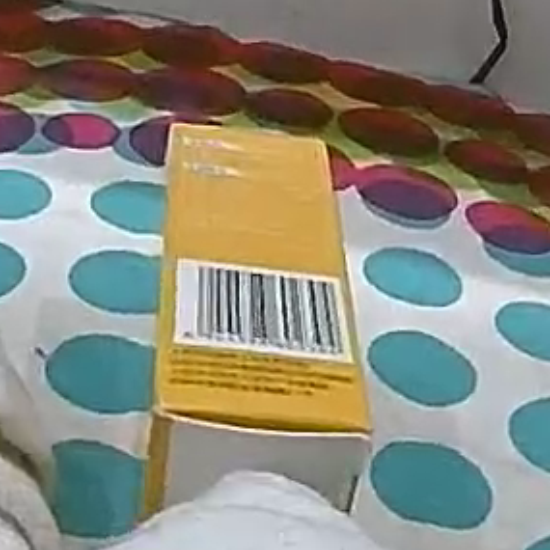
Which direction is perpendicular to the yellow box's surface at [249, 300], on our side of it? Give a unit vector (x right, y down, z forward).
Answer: (0.16, -0.83, -0.54)
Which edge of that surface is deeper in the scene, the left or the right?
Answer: the right edge
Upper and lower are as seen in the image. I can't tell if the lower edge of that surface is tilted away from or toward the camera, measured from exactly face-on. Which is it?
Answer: toward the camera
